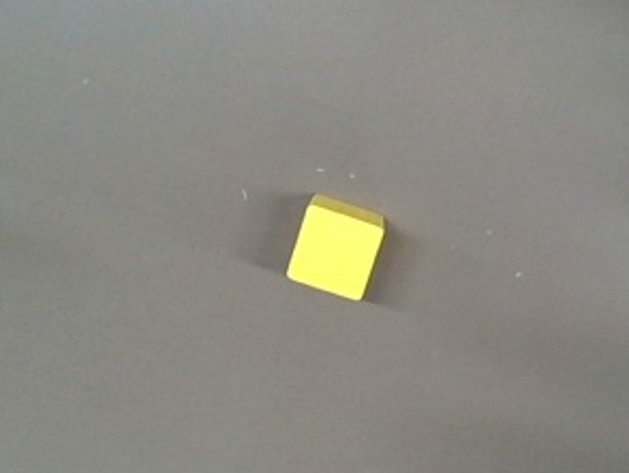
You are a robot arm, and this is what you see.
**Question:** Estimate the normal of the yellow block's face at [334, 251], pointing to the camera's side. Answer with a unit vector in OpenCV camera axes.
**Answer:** (-0.12, 0.19, -0.98)

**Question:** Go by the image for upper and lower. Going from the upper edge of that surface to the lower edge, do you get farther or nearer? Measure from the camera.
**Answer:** Farther.

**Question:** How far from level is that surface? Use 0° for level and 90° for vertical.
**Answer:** 1 deg.

